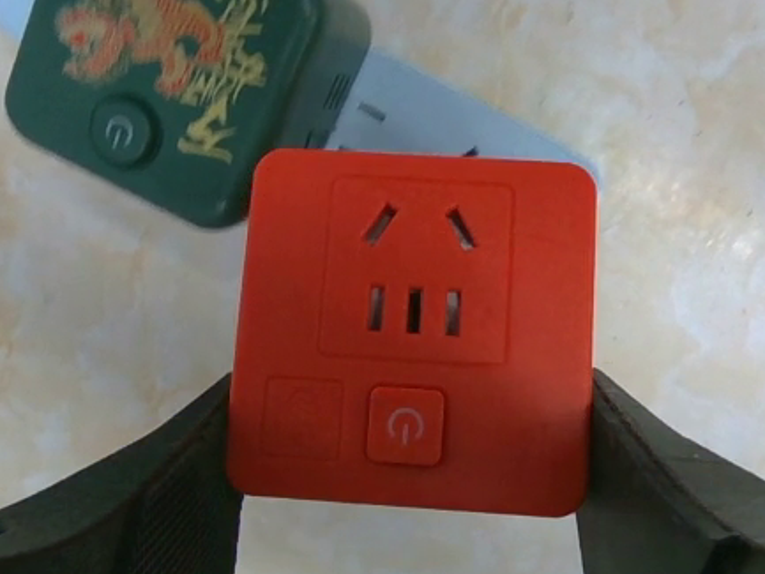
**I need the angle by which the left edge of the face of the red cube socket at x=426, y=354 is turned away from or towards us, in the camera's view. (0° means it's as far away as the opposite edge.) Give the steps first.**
Normal (right, down, forward): [-0.07, -0.18, -0.98]
Result: Away by 1°.

